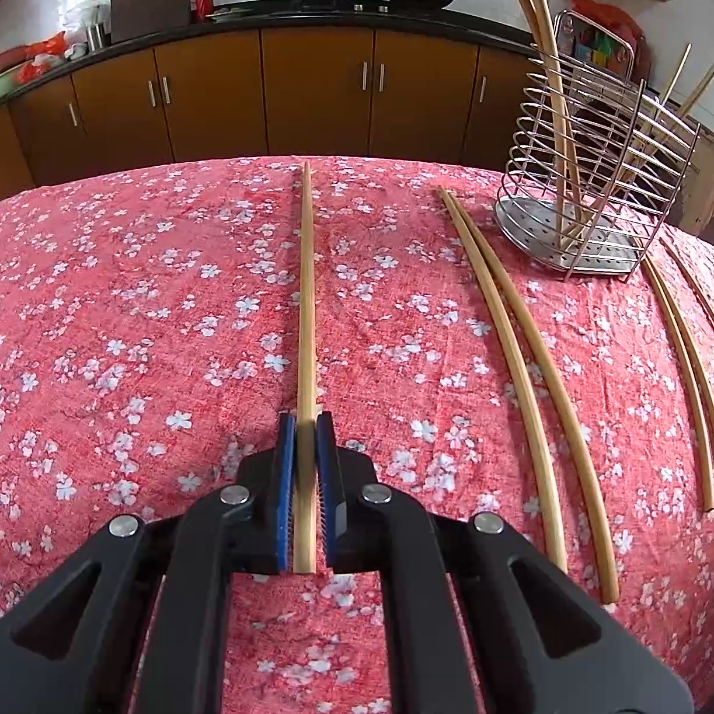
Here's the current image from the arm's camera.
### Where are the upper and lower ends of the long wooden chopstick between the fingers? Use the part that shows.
(307, 163) and (306, 573)

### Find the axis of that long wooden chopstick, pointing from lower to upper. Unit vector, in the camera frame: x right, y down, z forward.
(-0.08, -0.81, 0.58)

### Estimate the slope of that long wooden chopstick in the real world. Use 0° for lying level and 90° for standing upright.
0 degrees

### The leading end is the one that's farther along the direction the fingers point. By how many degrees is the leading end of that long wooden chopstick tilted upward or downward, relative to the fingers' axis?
35 degrees upward

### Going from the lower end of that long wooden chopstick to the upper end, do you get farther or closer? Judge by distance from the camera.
farther

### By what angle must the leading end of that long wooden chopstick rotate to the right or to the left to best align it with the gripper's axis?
turn it 1 degree to the left

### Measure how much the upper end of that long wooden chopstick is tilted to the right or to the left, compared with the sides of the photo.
0 degrees

